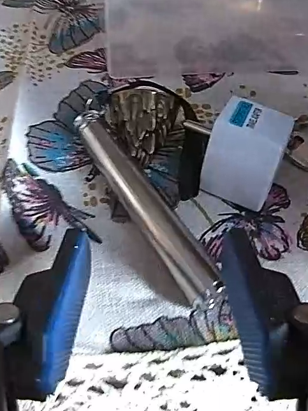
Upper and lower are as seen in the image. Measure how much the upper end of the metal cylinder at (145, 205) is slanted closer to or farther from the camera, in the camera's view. Farther by 34°
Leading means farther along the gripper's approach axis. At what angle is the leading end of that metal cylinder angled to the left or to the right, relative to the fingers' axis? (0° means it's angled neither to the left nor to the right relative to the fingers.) Left by 34°
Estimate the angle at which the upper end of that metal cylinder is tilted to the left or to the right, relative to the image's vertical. Left by 36°
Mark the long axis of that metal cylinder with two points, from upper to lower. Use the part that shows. (81, 114) and (211, 293)
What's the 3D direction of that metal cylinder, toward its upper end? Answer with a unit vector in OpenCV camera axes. [-0.51, -0.69, 0.51]
